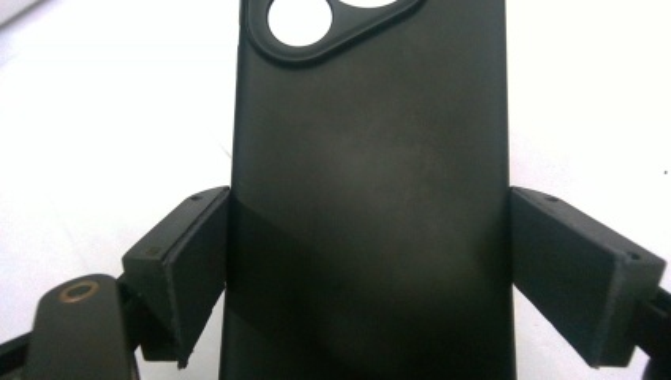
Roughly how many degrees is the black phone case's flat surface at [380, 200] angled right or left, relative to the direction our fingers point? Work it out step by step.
Normal (right, down, forward): (0.01, -0.10, -0.99)
Fingers: (-0.01, -0.31, 0.95)
Result: 0 deg
